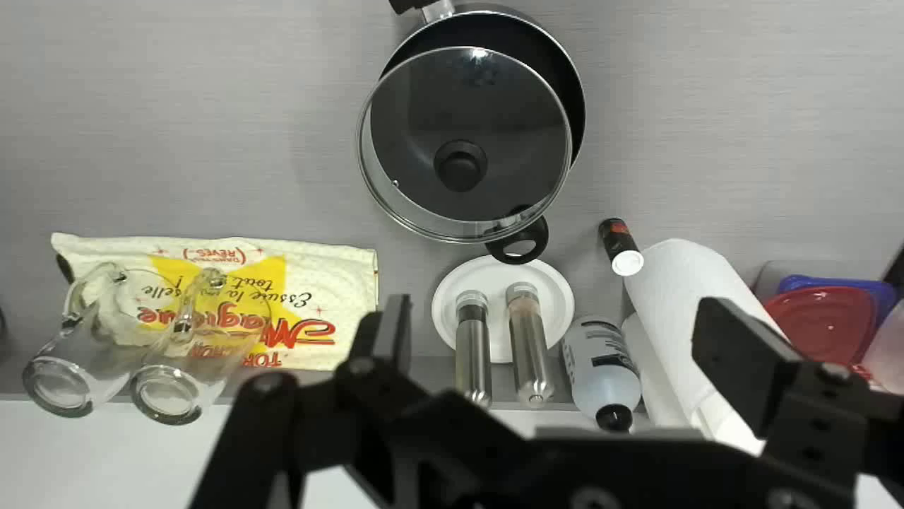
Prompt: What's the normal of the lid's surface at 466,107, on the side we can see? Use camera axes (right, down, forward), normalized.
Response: (-0.08, 0.63, -0.77)

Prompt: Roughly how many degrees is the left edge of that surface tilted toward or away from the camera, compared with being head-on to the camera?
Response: Away from the camera by 3 degrees.

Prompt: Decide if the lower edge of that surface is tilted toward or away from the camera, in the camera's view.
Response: Away from the camera.

